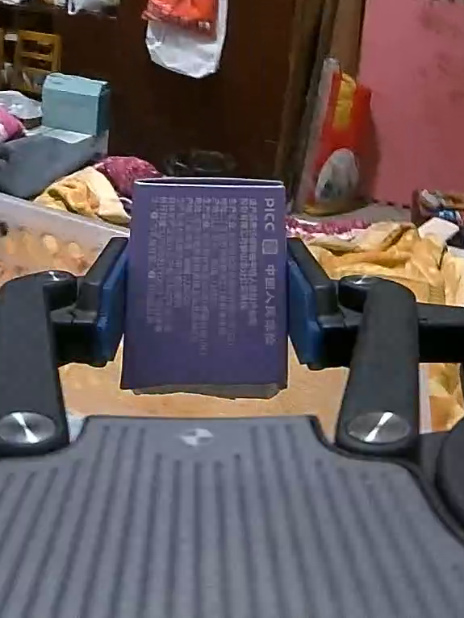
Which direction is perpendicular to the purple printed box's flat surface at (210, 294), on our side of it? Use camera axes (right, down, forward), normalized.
[-0.02, -0.08, -1.00]
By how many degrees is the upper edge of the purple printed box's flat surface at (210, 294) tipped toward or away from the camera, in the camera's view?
6° away
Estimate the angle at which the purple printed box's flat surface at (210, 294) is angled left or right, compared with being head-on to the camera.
3° left
